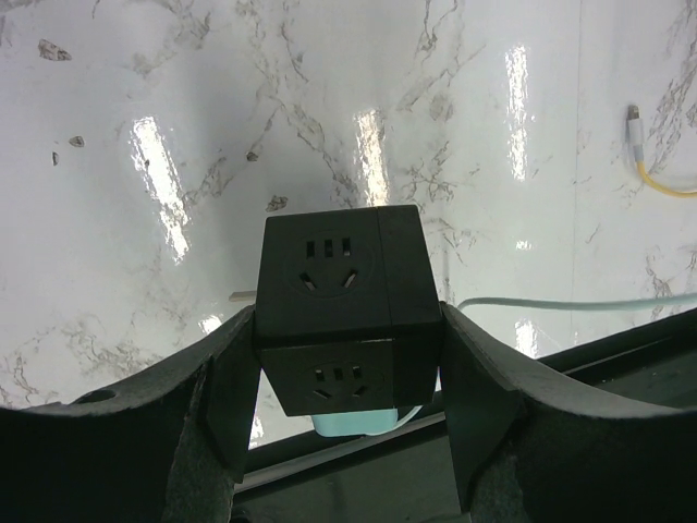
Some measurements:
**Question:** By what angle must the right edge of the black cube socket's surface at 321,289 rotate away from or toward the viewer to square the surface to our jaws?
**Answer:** turn it 2° away from the viewer

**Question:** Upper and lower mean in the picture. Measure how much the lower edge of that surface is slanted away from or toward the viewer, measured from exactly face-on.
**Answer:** 38° toward

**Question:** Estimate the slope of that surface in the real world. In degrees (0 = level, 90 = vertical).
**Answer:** 63°

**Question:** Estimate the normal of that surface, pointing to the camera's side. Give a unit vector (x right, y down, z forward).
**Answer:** [-0.06, -0.67, -0.74]

